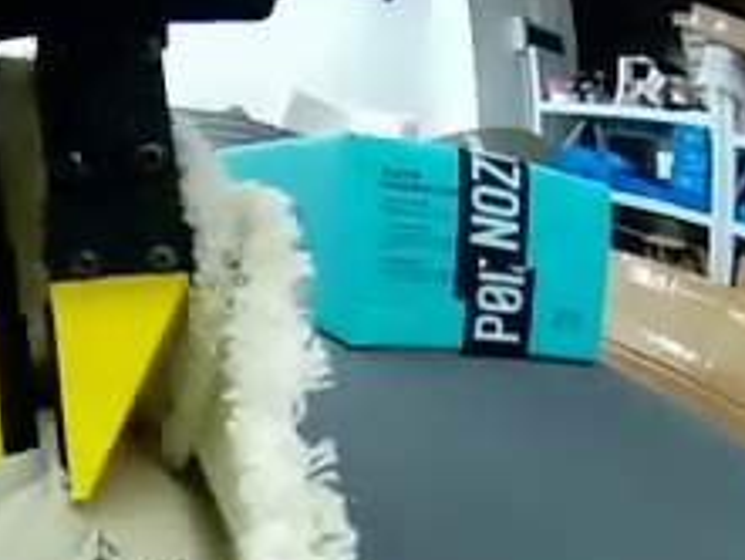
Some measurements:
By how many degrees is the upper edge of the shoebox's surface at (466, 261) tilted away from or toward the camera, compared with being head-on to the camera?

10° toward

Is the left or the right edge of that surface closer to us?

left

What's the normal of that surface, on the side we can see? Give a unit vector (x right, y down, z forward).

x=0.42, y=0.17, z=-0.89

